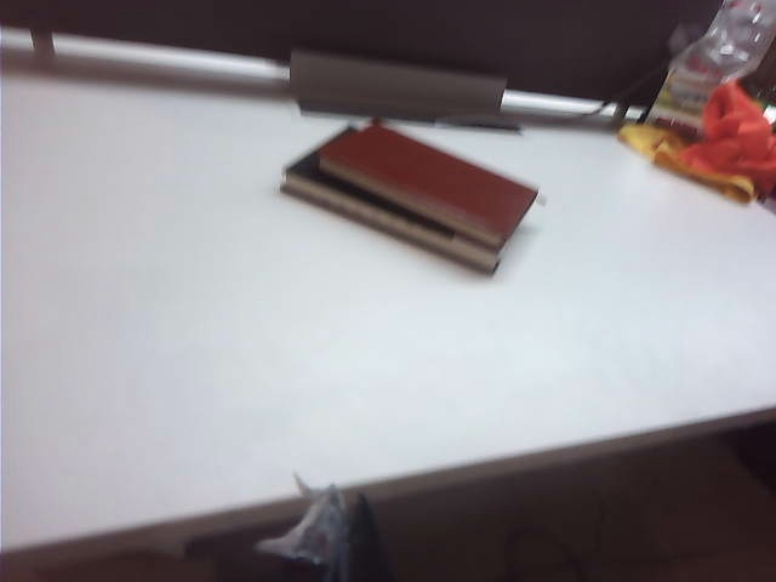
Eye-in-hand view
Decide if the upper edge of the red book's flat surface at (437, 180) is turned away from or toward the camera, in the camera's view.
away from the camera

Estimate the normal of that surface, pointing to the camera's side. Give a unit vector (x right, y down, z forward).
[0.22, -0.77, -0.59]

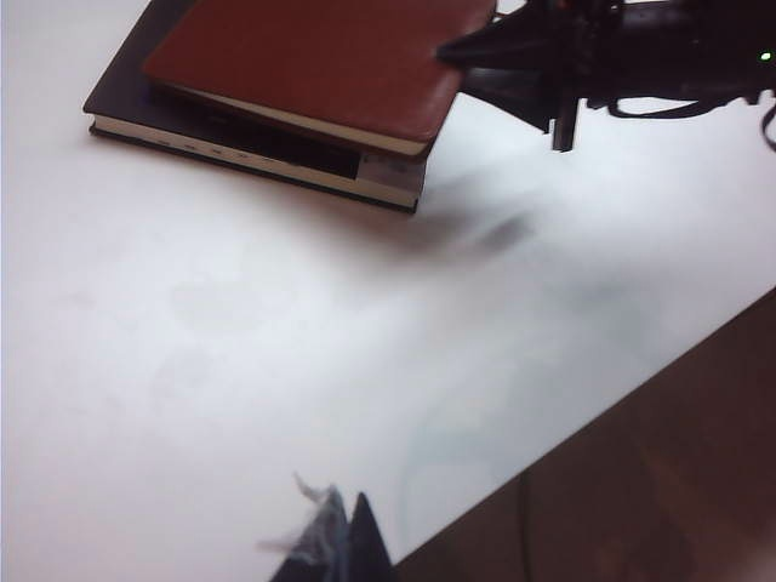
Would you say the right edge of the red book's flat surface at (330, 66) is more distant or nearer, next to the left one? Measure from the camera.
nearer

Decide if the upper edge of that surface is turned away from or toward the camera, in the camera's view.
away from the camera

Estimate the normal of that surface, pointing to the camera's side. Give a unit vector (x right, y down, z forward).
[-0.12, -0.45, -0.88]

